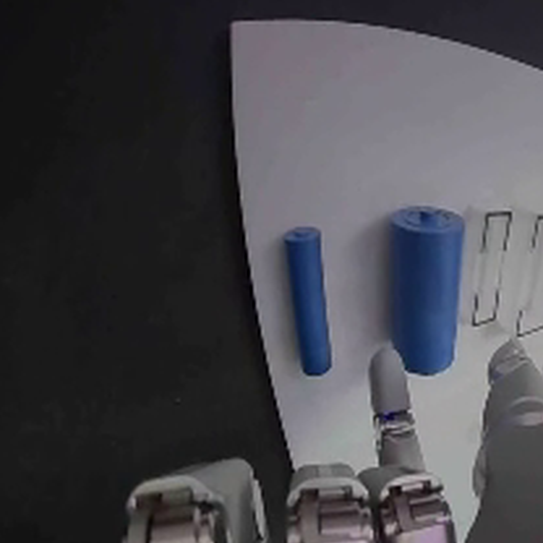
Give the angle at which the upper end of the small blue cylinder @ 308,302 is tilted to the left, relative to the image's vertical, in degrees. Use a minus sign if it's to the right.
6

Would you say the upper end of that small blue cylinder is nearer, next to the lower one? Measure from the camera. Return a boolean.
True

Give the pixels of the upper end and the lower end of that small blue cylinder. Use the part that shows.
301,227 and 318,374

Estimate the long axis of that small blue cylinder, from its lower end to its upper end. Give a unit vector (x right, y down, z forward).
x=-0.18, y=-0.90, z=-0.39

